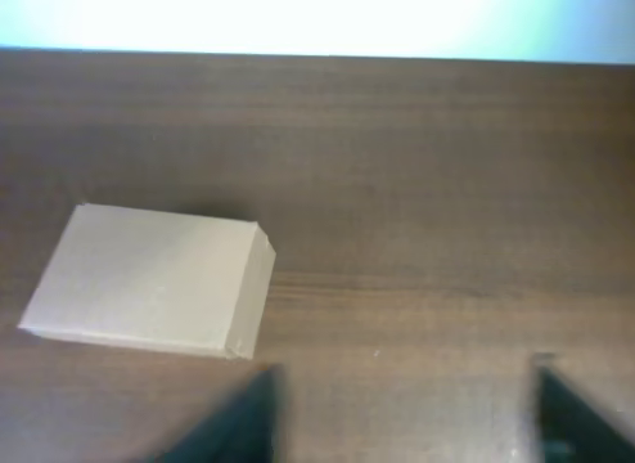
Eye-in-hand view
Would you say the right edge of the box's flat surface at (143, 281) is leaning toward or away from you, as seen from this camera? Toward.
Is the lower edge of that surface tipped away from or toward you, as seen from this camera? Toward.
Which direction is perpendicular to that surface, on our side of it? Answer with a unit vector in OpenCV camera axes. x=-0.10, y=-0.60, z=-0.80
